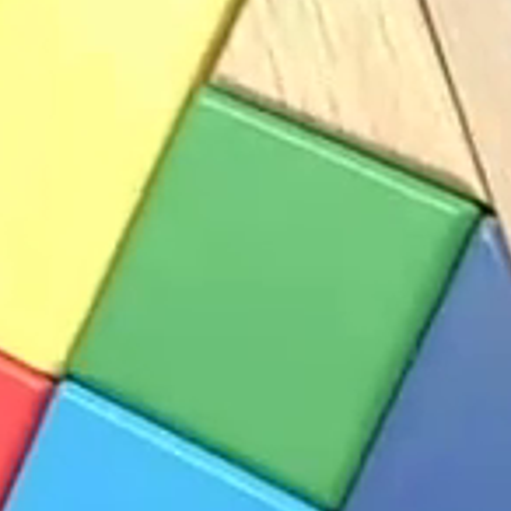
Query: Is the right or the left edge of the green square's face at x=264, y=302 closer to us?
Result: Right
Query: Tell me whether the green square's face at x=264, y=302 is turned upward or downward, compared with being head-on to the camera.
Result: Up
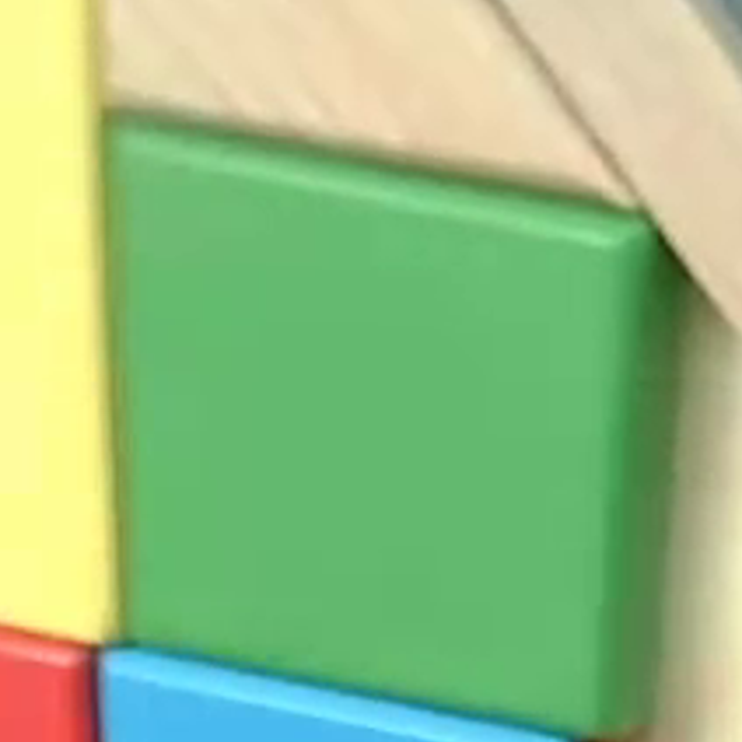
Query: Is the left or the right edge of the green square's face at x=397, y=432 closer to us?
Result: Right
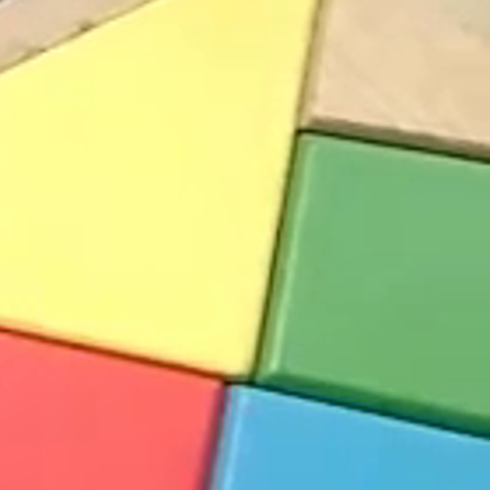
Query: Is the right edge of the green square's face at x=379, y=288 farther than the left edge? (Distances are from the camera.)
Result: Yes
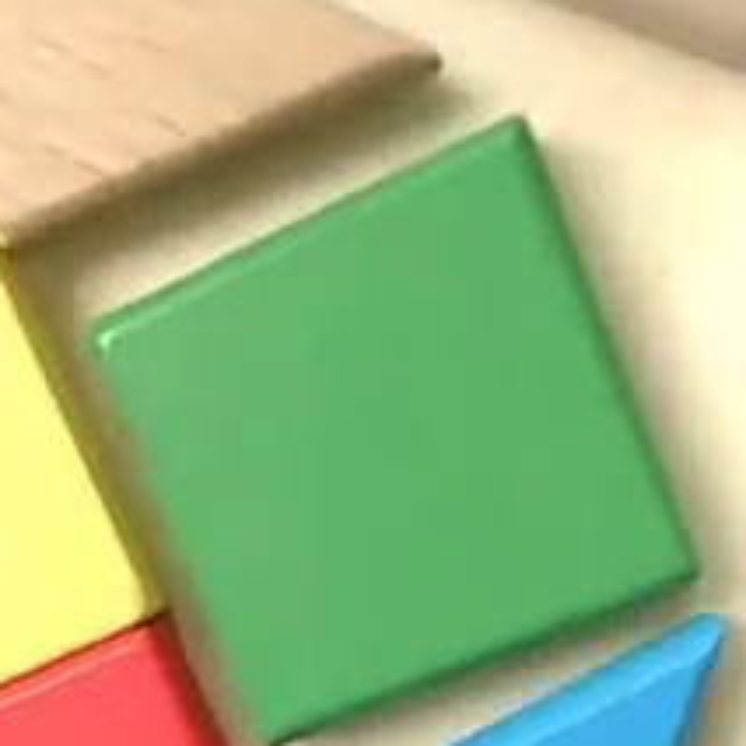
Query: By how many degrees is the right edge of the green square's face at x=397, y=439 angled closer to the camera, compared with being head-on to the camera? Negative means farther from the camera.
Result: 3
